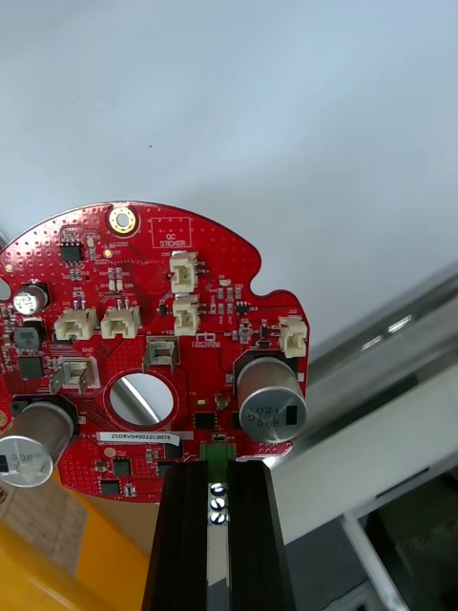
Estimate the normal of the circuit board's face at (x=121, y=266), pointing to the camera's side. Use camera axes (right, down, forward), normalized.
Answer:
(0.04, 0.34, -0.94)
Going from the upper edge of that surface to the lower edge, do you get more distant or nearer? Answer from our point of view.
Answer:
more distant
